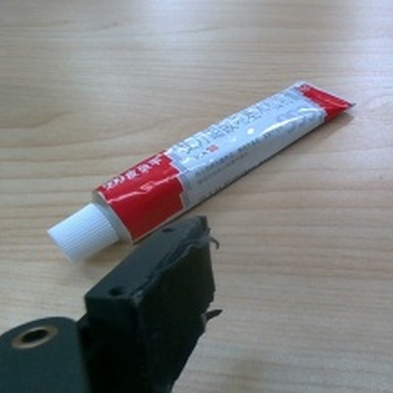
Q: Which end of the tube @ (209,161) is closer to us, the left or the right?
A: the left end
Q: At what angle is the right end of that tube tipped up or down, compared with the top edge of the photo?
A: 30° up
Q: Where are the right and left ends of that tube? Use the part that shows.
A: (341,85) and (59,248)
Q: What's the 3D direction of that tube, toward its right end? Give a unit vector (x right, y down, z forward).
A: [0.78, -0.52, 0.35]
